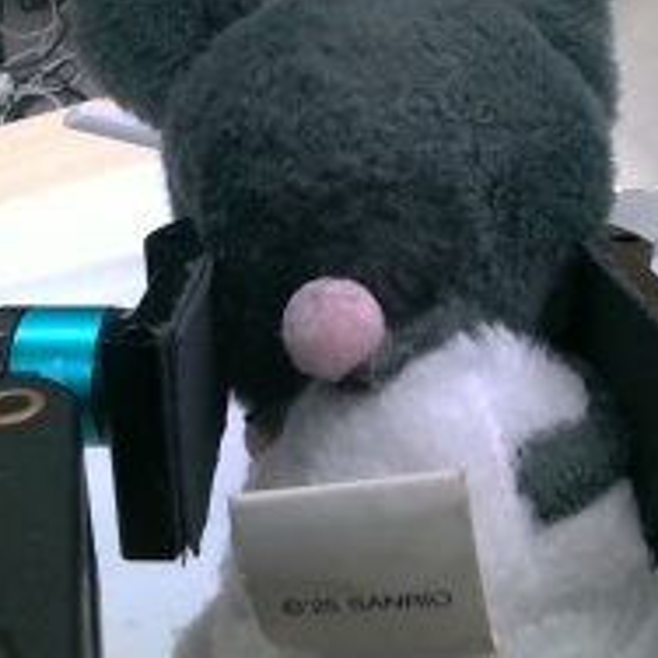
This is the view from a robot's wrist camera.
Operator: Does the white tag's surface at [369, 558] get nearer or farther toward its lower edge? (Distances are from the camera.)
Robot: farther
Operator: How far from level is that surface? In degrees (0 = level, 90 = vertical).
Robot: 52 deg
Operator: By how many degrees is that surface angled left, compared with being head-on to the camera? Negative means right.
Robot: 2
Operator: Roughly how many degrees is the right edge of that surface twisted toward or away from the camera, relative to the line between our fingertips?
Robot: 5 deg toward the camera
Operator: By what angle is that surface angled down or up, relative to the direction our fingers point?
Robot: 7 deg up
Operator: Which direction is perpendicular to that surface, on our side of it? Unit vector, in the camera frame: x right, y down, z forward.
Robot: (-0.07, 0.29, -0.95)
